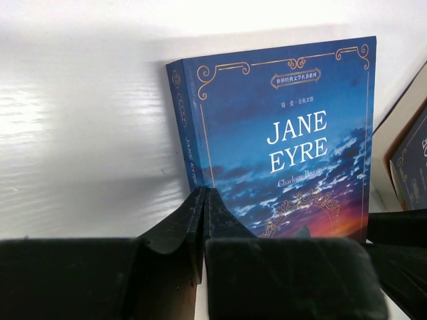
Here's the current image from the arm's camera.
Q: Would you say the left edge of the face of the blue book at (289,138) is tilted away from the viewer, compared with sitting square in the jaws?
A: no
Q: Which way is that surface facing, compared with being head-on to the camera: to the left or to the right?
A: right
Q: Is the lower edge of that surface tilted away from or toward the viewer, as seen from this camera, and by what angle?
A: 13 degrees away
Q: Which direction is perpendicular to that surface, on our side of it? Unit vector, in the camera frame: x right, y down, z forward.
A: (0.43, 0.24, -0.87)
